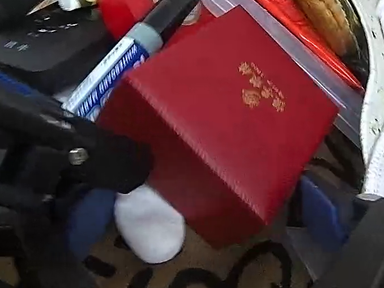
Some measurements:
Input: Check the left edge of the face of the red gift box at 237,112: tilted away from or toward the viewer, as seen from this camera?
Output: Toward
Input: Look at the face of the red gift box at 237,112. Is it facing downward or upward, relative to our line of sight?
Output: Up
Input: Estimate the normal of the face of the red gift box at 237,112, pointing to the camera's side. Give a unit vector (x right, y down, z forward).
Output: x=0.45, y=-0.46, z=-0.77
